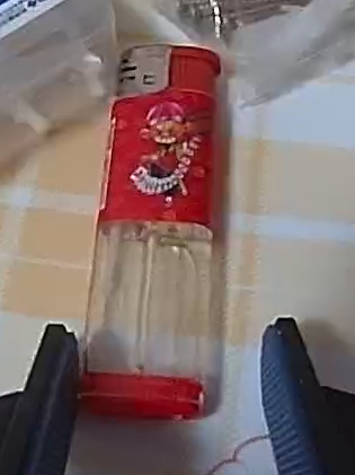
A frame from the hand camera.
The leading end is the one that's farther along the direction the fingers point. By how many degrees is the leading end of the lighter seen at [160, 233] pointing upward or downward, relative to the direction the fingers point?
up by 51 degrees
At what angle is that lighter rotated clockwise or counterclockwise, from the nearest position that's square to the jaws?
CW by 4 degrees
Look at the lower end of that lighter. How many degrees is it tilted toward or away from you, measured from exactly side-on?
toward by 21 degrees
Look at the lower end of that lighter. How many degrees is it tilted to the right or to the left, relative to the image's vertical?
left by 4 degrees
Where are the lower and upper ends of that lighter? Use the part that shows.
[146, 419] and [173, 46]
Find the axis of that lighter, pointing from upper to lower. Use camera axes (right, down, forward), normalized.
[-0.06, 0.94, -0.33]
